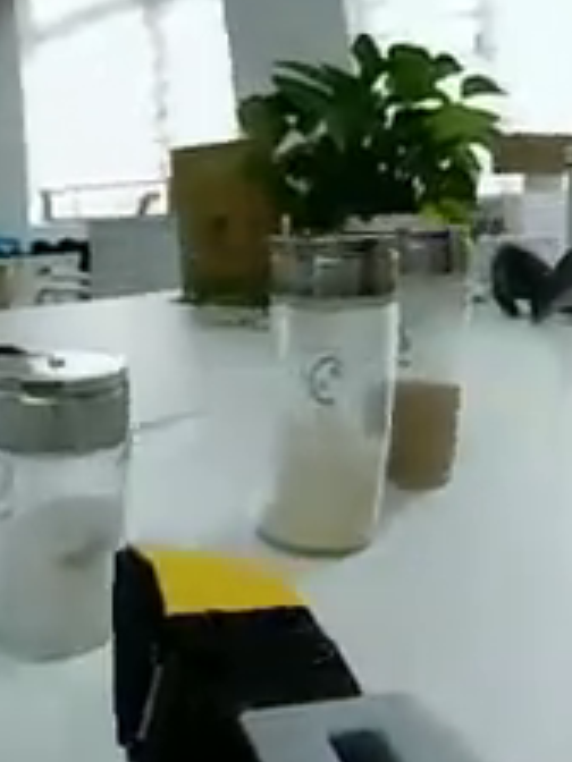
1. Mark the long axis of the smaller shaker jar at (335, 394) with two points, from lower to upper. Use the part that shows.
(320, 552) and (334, 235)
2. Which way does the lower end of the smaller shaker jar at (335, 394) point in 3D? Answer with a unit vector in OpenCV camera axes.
[0.00, 0.98, 0.20]
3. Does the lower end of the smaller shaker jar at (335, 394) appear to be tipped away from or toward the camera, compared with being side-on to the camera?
away from the camera
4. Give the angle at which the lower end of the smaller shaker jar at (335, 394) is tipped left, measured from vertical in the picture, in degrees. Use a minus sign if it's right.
3
